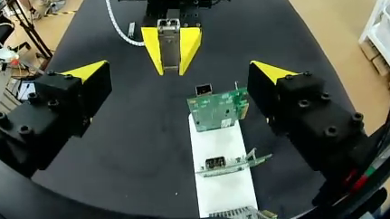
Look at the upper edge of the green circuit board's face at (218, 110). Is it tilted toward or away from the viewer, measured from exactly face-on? Toward.
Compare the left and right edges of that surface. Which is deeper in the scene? Right.
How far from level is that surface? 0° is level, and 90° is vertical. 89 degrees.
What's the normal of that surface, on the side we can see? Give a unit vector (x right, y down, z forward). [0.14, 0.91, -0.40]
